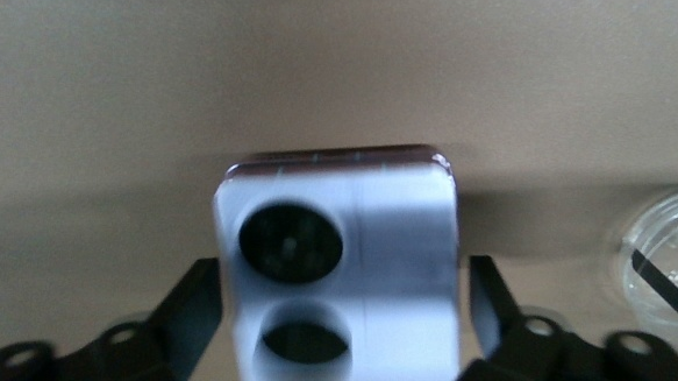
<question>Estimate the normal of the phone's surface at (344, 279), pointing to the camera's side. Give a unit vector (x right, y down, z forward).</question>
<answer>[-0.07, 0.51, -0.86]</answer>
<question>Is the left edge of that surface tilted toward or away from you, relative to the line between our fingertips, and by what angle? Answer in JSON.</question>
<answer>{"direction": "away", "degrees": 1}</answer>
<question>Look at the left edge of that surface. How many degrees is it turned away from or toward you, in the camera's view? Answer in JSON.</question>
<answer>{"direction": "away", "degrees": 4}</answer>
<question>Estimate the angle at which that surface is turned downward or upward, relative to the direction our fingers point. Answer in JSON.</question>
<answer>{"direction": "down", "degrees": 13}</answer>
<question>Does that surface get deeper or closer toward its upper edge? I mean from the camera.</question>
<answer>Closer</answer>
